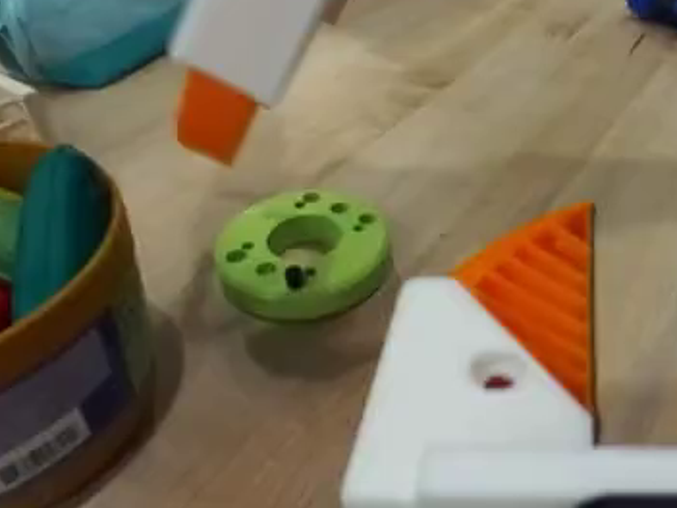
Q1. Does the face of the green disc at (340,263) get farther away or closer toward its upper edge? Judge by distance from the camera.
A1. Farther away

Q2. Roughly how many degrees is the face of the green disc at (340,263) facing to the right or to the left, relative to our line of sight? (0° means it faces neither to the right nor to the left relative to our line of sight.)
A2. Left by 10°

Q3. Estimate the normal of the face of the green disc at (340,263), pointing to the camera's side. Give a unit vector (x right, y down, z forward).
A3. [-0.12, -0.73, -0.67]

